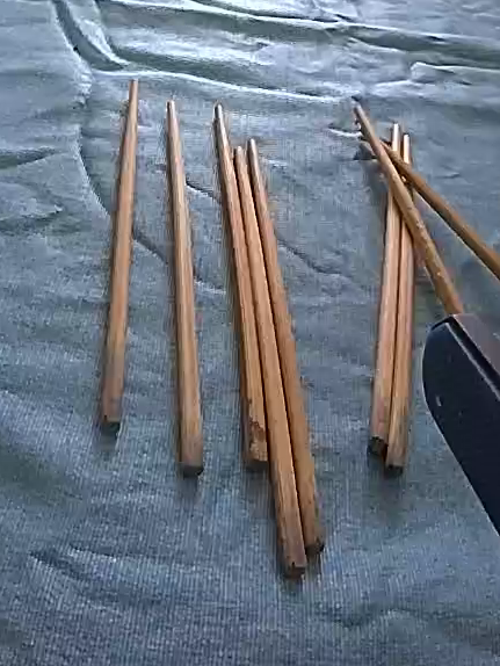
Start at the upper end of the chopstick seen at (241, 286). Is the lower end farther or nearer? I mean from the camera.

Nearer

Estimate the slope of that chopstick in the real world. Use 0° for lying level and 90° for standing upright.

0°

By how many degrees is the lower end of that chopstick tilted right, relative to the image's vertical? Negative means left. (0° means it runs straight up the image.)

6

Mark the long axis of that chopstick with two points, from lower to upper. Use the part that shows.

(258, 464) and (220, 106)

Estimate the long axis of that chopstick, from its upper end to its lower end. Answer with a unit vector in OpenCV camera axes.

(0.09, 0.74, -0.67)

